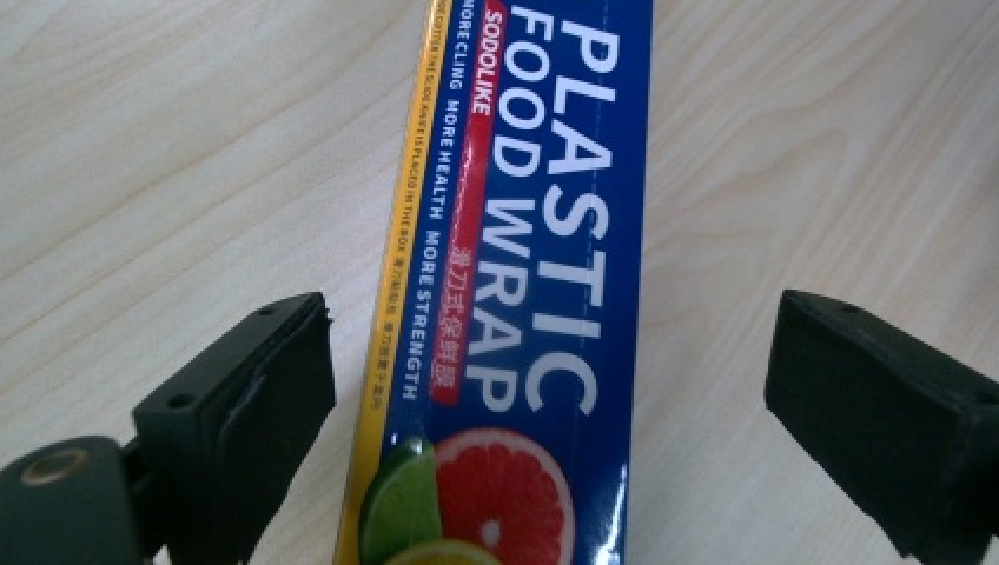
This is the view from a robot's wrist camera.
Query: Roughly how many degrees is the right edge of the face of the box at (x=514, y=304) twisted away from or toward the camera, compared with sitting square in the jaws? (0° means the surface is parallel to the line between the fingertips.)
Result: Away from the camera by 11°
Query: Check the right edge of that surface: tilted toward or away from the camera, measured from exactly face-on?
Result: Away from the camera
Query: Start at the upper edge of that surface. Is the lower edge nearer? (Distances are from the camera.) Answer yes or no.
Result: Yes
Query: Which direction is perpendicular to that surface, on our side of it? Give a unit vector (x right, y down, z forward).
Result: x=0.19, y=-0.23, z=-0.96
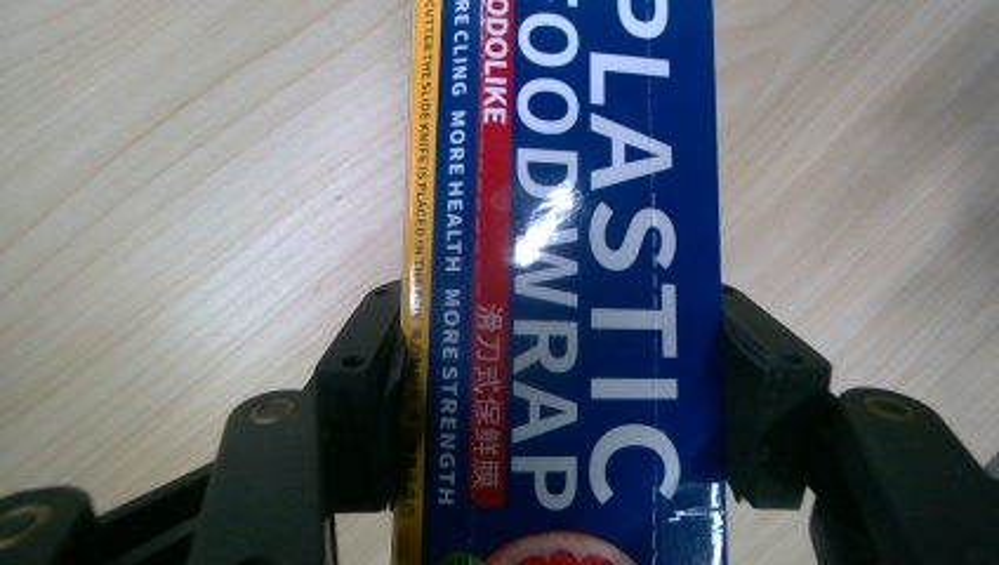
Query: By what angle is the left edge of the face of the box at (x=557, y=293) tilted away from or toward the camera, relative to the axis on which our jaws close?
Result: Toward the camera by 4°
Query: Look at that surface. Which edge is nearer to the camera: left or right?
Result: The left edge
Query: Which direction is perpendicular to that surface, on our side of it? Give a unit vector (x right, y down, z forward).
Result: x=0.07, y=-0.15, z=-0.99
